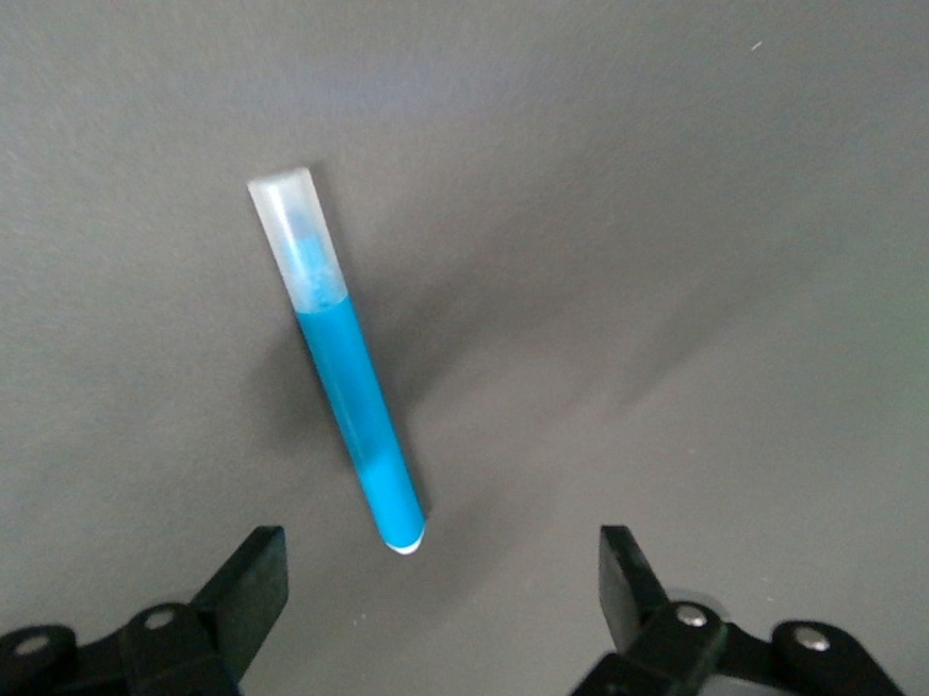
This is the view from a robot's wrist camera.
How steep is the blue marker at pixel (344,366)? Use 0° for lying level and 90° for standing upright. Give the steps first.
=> Ends: lower (410,552); upper (278,174)
Axis, upper to lower (right, down, forward): (0.20, 0.87, 0.46)
Up: (0.28, 0.42, -0.86)
Result: 2°
